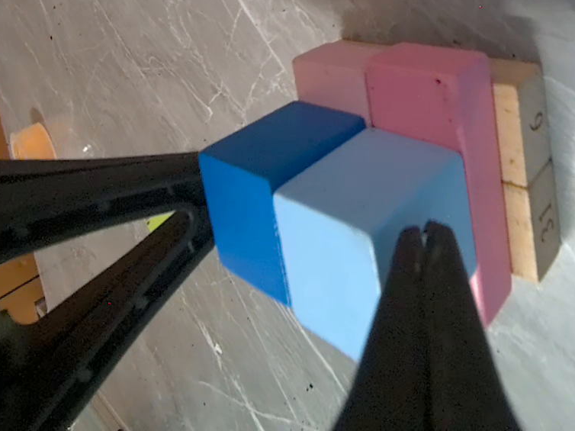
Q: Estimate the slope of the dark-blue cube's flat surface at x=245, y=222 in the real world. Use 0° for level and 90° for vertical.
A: 2 degrees
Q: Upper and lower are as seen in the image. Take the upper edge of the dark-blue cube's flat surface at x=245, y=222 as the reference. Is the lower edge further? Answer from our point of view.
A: Yes
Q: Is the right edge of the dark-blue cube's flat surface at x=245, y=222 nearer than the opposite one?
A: Yes
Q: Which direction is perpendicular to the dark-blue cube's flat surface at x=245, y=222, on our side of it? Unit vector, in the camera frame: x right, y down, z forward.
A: (-0.75, 0.45, -0.49)
